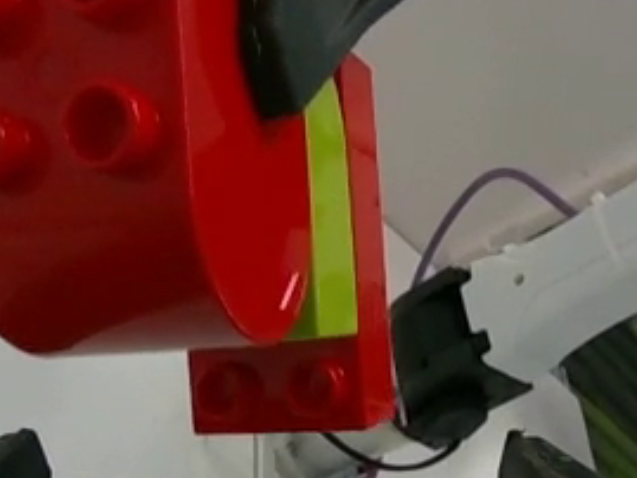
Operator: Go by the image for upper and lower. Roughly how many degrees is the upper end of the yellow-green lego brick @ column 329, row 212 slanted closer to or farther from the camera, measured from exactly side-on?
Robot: closer by 1°
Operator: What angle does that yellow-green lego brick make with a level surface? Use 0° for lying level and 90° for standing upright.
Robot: 26°
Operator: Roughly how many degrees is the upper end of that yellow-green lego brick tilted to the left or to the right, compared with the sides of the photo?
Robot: left by 2°
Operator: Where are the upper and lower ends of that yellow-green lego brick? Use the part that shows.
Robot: column 323, row 81 and column 334, row 339
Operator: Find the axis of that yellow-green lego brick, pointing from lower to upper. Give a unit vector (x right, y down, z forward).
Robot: (-0.05, -1.00, -0.04)
